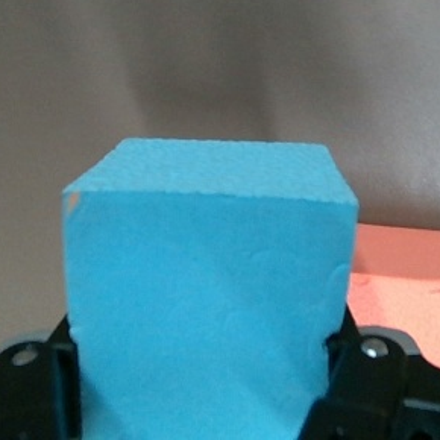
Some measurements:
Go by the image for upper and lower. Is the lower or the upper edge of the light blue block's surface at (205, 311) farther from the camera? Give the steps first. Normal (right, down, forward): [-0.07, 0.31, -0.95]
Result: The lower edge
